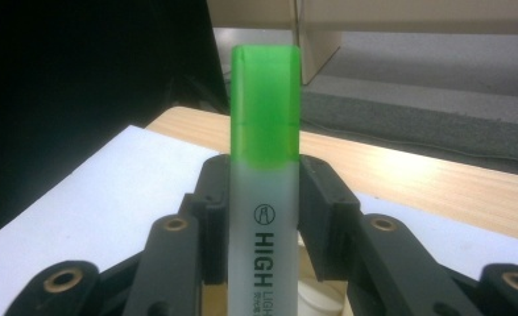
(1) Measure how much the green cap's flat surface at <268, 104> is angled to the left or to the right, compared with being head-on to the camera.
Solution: Right by 4 degrees.
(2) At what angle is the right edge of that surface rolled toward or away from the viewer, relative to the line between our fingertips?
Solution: Toward by 3 degrees.
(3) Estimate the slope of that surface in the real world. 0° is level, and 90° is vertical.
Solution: 47 degrees.
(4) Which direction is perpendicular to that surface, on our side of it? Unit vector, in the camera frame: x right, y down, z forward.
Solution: x=0.03, y=0.03, z=-1.00
